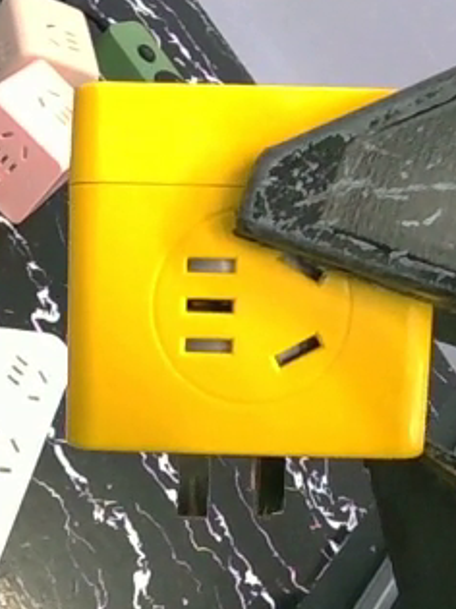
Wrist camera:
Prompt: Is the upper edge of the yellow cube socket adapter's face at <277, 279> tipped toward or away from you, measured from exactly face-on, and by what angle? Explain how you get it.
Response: Normal (right, down, forward): [0.04, 0.00, -1.00]
Result: away by 2°

